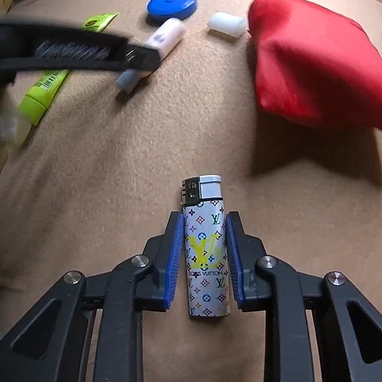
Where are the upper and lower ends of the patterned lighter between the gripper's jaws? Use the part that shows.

(201,175) and (208,318)

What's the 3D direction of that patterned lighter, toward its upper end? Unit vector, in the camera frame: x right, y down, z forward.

(-0.04, -1.00, 0.02)

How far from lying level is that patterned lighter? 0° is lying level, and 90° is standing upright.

7 degrees.

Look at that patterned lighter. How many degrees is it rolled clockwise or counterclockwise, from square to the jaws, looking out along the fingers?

Counterclockwise by 3 degrees.

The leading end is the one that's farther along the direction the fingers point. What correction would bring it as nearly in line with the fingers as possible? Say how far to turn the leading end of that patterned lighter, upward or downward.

Turn it downward by 66 degrees.

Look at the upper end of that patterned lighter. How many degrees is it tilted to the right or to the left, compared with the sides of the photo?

To the left by 3 degrees.

